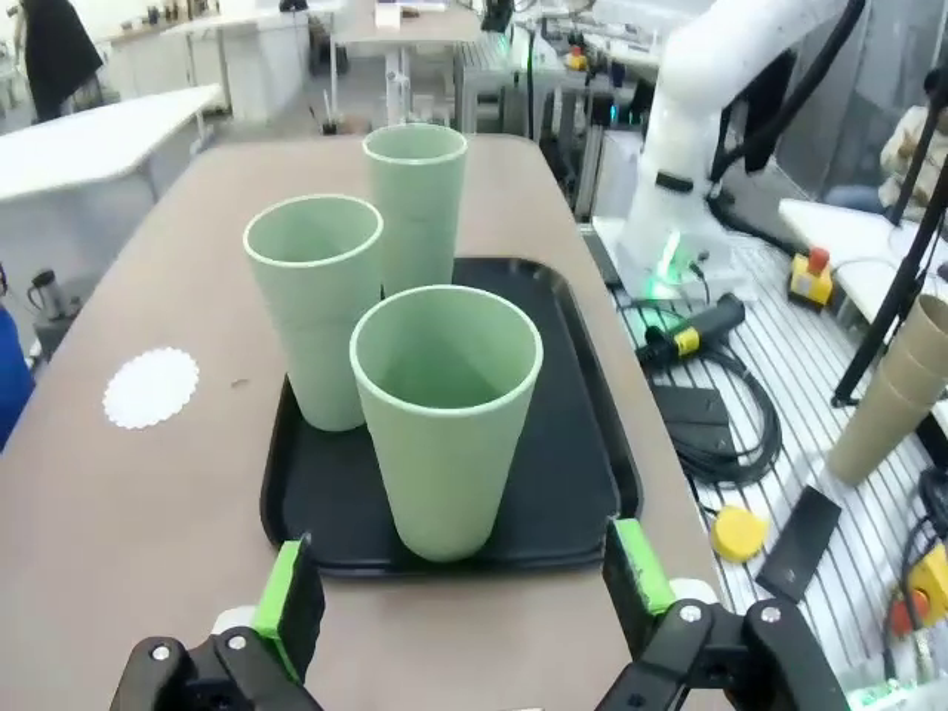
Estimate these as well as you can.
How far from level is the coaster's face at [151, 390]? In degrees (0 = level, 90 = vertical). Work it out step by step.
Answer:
Normal (right, down, forward): [0.05, -0.73, -0.68]
Up: [0.04, -0.73, -0.68]
Result: 1°.
